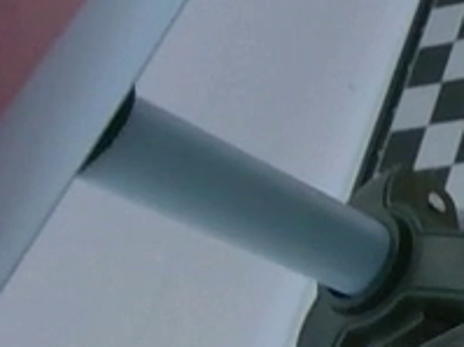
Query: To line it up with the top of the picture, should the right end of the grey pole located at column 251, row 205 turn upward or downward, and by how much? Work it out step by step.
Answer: Ends: right column 382, row 267; left column 103, row 135
Result: turn it upward by 25 degrees
